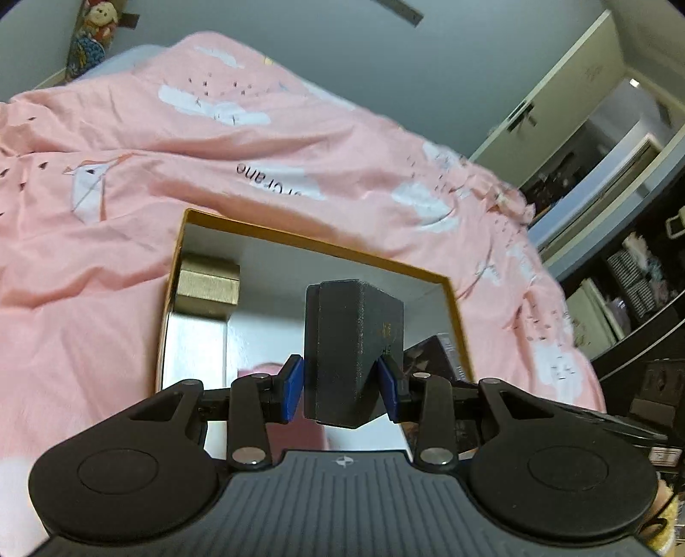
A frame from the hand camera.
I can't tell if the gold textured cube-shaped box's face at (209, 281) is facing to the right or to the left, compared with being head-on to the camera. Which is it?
right
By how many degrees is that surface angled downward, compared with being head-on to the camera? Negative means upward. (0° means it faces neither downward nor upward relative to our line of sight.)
-29
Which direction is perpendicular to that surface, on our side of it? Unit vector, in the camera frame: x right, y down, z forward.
[0.55, -0.48, -0.69]
